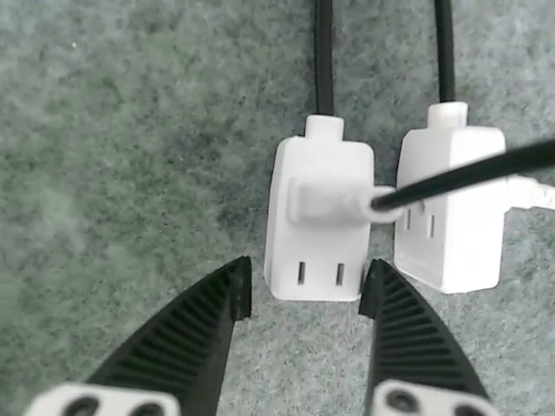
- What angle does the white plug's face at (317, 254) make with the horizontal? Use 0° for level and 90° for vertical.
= 3 deg
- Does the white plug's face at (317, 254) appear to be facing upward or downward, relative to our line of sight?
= downward
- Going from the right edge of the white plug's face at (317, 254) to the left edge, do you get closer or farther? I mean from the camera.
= closer
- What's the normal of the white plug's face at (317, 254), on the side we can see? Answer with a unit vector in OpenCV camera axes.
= (0.12, 0.18, -0.98)
